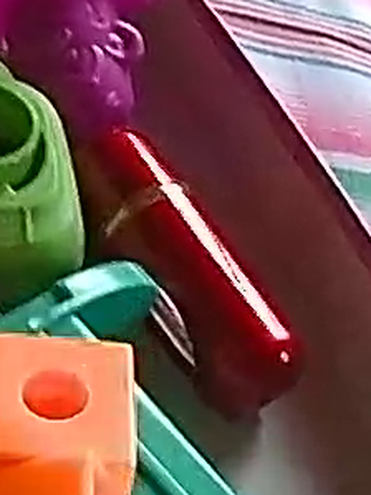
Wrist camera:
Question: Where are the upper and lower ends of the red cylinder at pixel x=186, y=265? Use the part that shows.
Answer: x=93, y=135 and x=277, y=397

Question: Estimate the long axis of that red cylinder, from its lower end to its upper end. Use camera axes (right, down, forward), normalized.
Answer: (-0.54, -0.76, 0.37)

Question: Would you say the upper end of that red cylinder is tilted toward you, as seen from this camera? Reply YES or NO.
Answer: NO

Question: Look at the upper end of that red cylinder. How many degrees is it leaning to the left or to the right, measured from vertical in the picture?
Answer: to the left by 35 degrees

